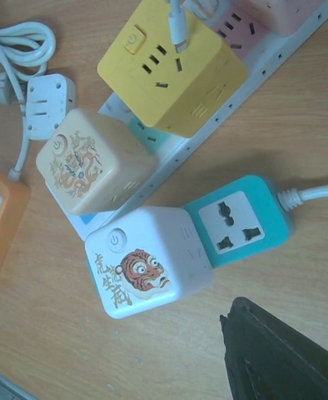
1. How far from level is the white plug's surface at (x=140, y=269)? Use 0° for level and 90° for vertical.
4°.
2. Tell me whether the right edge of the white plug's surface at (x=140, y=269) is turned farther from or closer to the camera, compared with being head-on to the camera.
Closer.
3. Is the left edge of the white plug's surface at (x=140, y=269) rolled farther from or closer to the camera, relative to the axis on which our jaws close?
Farther.
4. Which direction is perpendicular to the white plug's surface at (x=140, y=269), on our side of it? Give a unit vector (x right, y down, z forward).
[-0.44, -0.04, -0.90]
